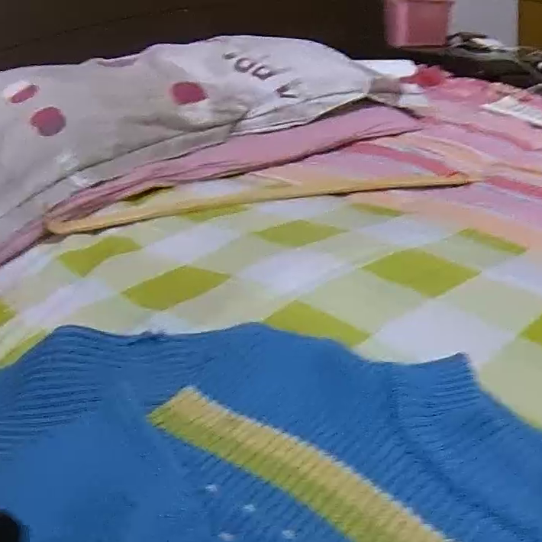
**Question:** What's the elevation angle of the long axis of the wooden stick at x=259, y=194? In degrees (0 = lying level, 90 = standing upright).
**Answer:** 3°

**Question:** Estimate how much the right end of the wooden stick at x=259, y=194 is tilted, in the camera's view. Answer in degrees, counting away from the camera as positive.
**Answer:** 18

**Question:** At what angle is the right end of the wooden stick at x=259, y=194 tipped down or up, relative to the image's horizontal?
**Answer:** up by 7°

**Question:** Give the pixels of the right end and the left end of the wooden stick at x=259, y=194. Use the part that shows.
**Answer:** x=475, y=183 and x=48, y=237

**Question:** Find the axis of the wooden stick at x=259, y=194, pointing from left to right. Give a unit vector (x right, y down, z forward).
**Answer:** (0.95, -0.16, 0.27)

